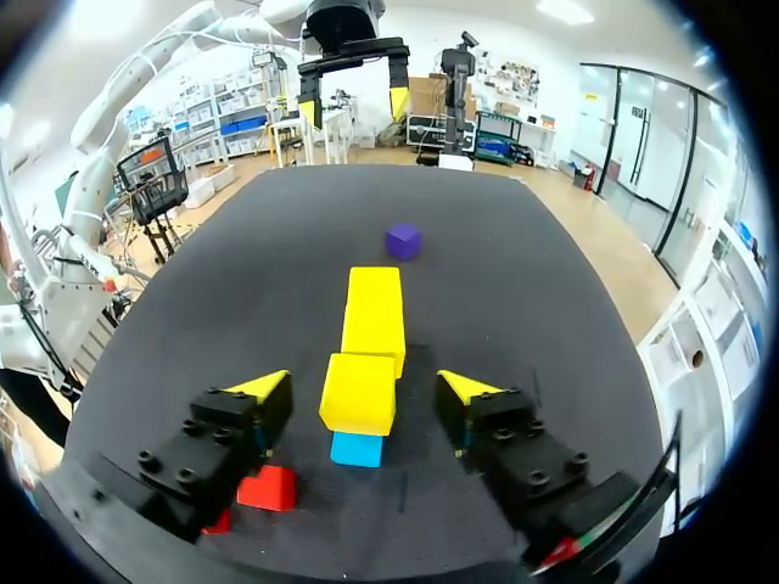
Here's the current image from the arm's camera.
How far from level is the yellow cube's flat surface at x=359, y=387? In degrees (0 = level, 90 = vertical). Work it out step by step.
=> Normal (right, down, forward): (0.01, -0.69, -0.72)
Up: (0.03, -0.70, -0.71)
Result: 1°
